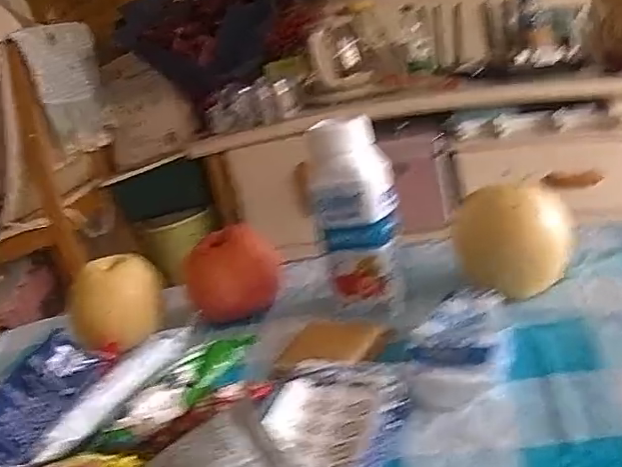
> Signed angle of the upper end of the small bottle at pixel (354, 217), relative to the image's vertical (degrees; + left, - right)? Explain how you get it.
Ends: upper (340, 118); lower (366, 318)
Result: 7
